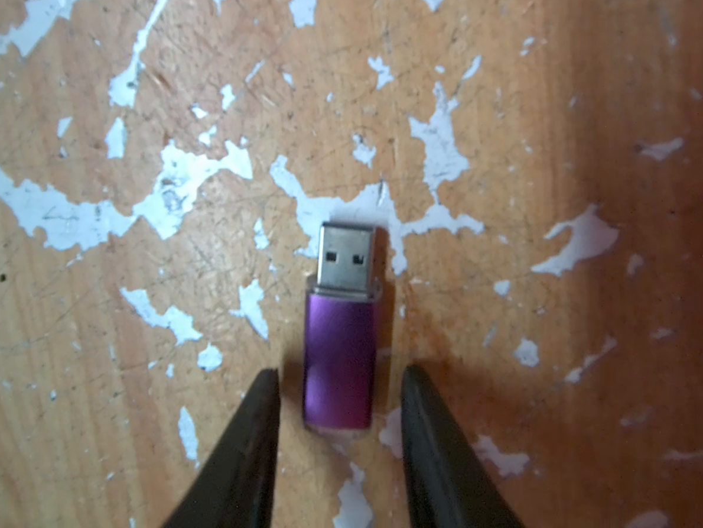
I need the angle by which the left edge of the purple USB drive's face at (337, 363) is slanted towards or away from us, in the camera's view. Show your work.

Normal (right, down, forward): (-0.06, 0.40, -0.91)
Result: 7 degrees away from us

